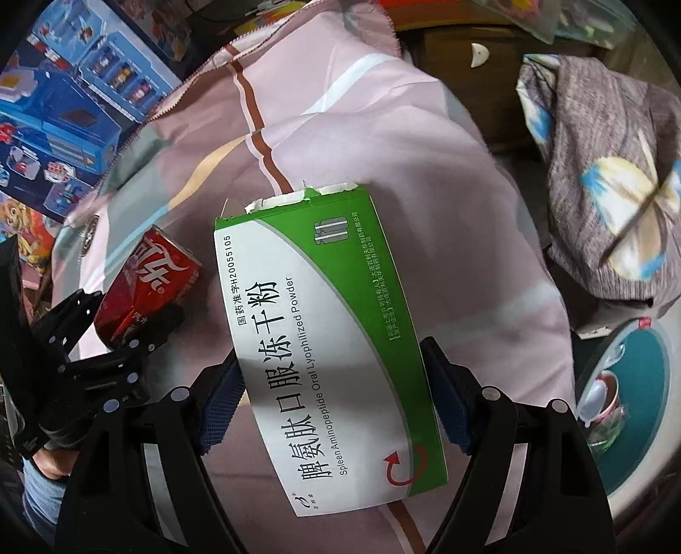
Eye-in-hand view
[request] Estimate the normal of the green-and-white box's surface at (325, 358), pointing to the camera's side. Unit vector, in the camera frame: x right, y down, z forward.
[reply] (0.04, -0.20, -0.98)
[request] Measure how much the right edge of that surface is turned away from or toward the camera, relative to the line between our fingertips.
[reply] 1 degree away.
